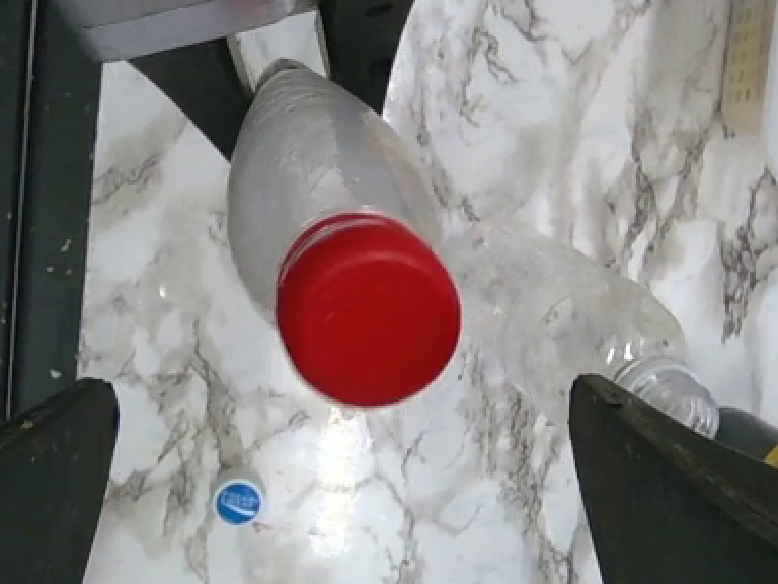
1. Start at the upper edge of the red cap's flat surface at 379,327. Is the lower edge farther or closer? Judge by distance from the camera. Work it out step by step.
Normal (right, down, forward): [0.13, 0.26, -0.96]
Result: farther
